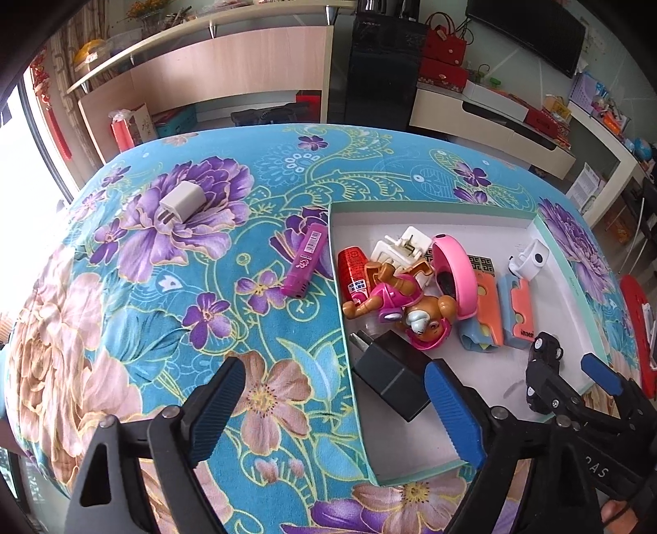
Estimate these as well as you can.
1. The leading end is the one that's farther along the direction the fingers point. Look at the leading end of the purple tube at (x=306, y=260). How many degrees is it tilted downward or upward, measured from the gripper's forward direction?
Up by 42 deg.
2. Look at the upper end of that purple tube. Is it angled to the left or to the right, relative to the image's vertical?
Right.
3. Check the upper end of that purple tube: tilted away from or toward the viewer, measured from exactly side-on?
Away.
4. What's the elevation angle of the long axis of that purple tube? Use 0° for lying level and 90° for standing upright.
2 deg.
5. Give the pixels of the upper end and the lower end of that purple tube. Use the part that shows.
(x=322, y=224) and (x=290, y=297)
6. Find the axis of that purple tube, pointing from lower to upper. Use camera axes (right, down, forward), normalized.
(0.28, -0.76, 0.58)
